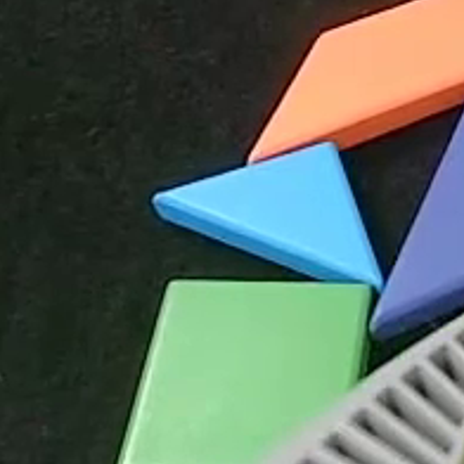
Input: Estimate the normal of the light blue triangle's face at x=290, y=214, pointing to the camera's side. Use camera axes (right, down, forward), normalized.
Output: x=-0.25, y=-0.49, z=-0.83
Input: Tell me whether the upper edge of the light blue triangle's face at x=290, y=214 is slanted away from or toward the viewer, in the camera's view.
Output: away from the viewer
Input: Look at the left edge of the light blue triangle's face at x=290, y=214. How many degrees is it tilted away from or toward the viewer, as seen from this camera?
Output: 14 deg away from the viewer
